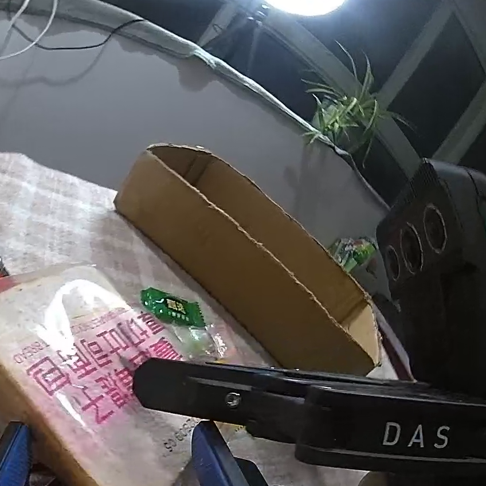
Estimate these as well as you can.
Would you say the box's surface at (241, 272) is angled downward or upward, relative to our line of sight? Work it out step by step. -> Normal (right, down, forward): x=-0.36, y=0.31, z=-0.88
Result: downward
